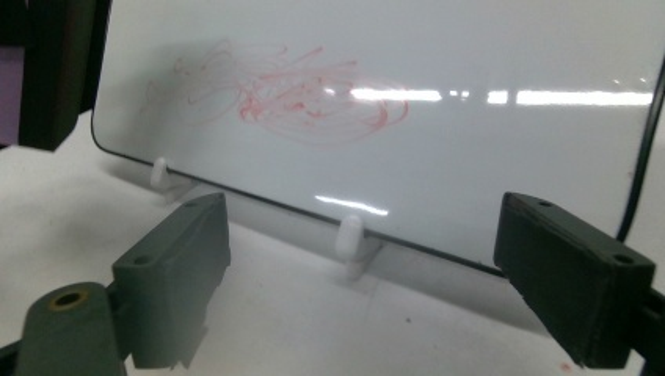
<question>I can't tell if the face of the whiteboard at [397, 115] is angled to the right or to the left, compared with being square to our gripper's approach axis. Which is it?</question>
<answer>Left</answer>
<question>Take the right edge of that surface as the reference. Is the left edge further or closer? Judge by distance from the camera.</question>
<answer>Further</answer>
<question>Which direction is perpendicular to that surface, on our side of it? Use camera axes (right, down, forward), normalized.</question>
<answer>(-0.49, -0.07, -0.87)</answer>
